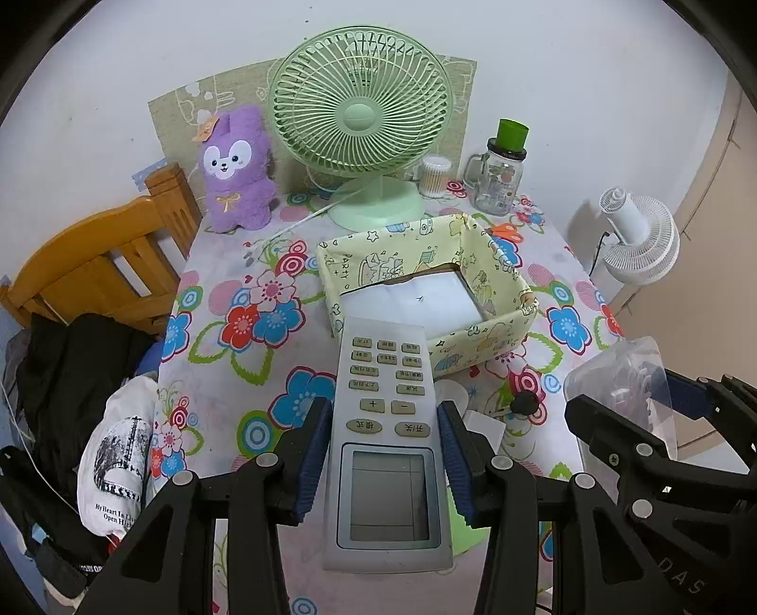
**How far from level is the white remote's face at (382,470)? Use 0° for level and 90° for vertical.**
15°.

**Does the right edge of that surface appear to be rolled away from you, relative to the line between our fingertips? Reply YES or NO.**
YES

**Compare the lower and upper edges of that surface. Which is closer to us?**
Lower.

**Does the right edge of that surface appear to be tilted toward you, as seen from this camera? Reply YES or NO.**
NO

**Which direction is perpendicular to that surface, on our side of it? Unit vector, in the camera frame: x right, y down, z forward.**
x=0.19, y=-0.73, z=-0.66

